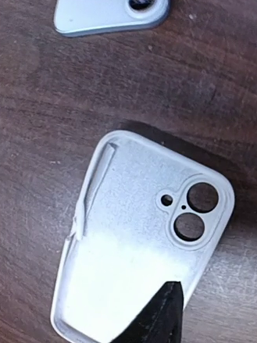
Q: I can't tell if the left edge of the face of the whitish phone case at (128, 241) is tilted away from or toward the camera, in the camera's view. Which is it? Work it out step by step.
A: Normal (right, down, forward): x=-0.31, y=0.12, z=-0.94
Result: away
